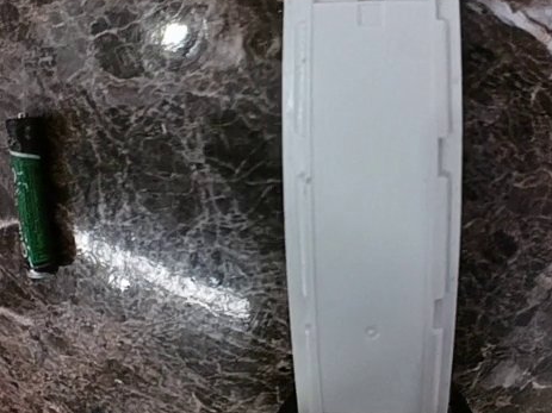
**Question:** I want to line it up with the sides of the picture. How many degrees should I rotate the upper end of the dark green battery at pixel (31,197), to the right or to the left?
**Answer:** turn it right by 6°

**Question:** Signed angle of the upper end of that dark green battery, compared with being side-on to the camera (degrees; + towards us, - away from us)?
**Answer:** 6

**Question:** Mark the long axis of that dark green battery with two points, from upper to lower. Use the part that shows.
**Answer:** (27,116) and (43,277)

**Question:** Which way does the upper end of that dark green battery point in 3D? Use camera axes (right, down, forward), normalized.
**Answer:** x=-0.04, y=-0.99, z=-0.17

